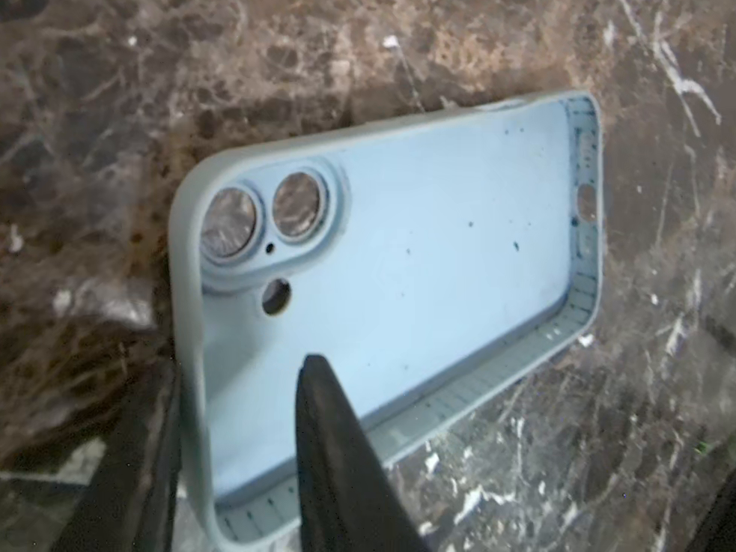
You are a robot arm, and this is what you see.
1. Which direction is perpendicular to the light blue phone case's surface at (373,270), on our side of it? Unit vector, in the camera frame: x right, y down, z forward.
x=0.70, y=0.29, z=-0.66
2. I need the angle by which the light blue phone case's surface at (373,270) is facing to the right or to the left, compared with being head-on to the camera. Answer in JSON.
{"direction": "right", "degrees": 47}
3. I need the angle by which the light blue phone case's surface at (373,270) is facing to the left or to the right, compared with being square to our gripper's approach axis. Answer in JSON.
{"direction": "right", "degrees": 32}
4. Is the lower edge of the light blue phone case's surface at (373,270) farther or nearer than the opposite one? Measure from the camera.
Farther
